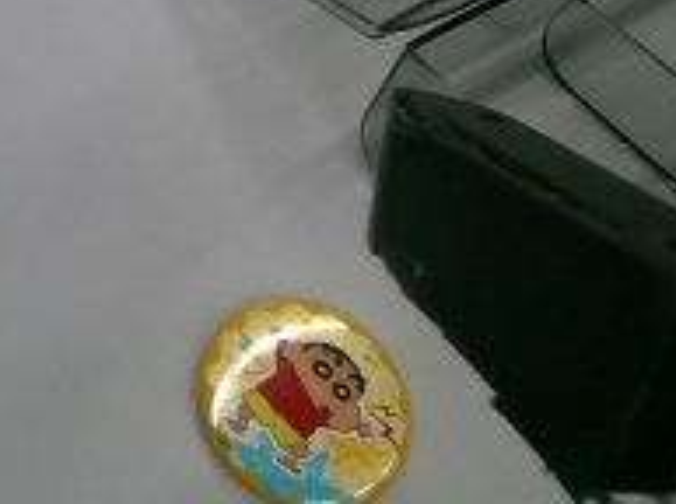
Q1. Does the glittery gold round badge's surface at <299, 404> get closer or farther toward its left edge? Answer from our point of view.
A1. Closer

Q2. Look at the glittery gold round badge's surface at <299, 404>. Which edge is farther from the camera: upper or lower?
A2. Upper

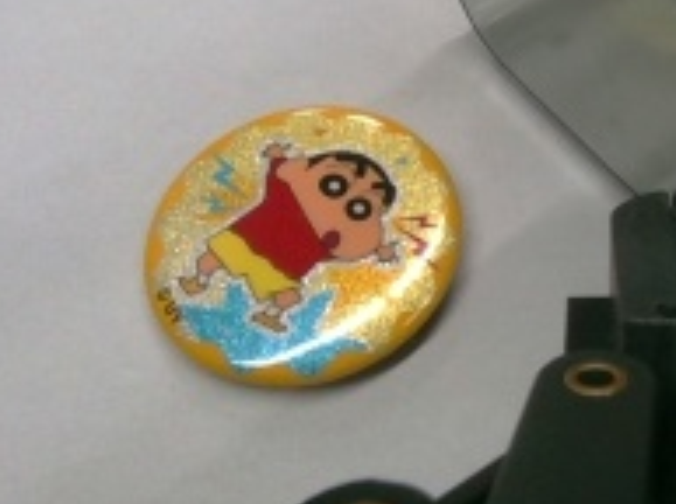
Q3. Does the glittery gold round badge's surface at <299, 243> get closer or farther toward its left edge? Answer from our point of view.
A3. Farther

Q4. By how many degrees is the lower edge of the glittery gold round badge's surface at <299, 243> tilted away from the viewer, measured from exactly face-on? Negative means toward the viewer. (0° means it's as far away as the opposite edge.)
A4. -25

